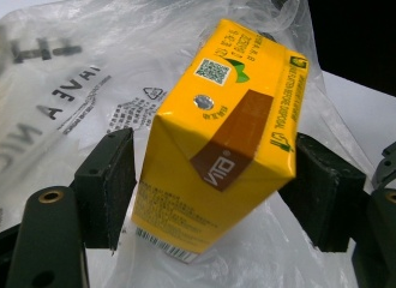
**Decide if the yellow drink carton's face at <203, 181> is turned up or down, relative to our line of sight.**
Down.

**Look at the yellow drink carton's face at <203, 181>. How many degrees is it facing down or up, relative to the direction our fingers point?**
28° down.

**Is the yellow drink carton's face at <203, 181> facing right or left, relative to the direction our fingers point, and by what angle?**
23° left.

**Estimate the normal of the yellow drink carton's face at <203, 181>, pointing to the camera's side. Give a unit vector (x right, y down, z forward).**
(-0.30, 0.68, -0.67)

